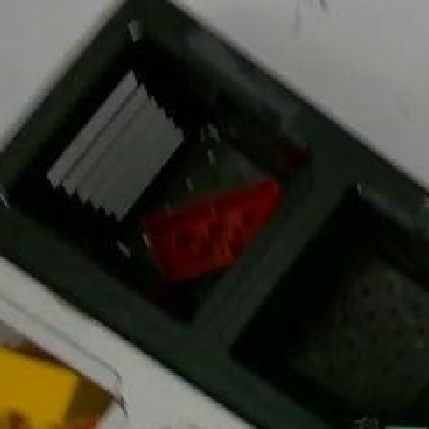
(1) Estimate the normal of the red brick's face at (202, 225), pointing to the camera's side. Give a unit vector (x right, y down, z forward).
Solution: (-0.16, -0.18, -0.97)
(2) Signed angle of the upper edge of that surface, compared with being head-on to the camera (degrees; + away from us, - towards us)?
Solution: 10
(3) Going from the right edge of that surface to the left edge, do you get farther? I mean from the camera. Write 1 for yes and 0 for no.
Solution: 1
